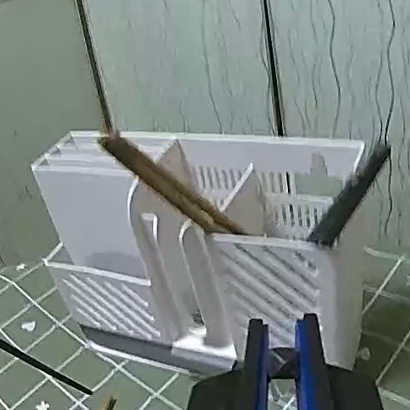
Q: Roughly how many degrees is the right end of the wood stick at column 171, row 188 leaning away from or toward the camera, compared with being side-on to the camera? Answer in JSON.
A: {"direction": "away", "degrees": 38}
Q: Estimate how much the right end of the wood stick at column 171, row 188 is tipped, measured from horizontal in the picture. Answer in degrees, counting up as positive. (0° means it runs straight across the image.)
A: -38
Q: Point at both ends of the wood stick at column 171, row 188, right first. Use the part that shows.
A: column 241, row 242 and column 101, row 134
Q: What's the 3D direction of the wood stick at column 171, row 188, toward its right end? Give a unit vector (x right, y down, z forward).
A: x=0.59, y=0.47, z=0.66
